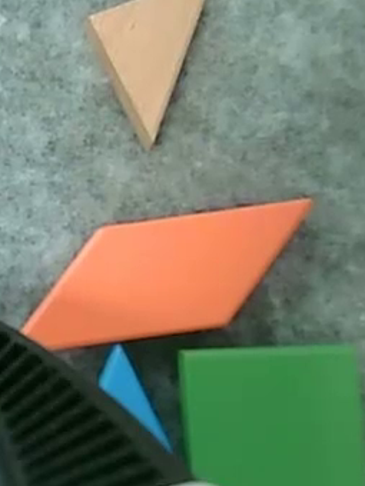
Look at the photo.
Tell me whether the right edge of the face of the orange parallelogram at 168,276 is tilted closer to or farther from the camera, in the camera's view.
Farther.
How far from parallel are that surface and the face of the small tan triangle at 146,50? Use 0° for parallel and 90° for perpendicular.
1°.
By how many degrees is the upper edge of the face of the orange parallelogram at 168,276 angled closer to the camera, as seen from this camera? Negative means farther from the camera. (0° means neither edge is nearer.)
-9
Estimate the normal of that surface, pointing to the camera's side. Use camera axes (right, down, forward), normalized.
(0.19, -0.21, -0.96)
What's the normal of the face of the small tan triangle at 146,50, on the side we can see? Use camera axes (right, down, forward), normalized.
(0.20, -0.19, -0.96)
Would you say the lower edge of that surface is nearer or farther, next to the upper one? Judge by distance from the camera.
Nearer.
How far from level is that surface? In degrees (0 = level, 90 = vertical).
2°.
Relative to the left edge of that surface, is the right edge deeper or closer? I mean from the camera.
Deeper.
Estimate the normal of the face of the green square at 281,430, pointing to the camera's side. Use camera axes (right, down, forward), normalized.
(0.20, -0.17, -0.97)
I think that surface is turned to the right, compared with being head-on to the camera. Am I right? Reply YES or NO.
YES
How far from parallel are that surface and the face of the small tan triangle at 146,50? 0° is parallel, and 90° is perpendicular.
1°.
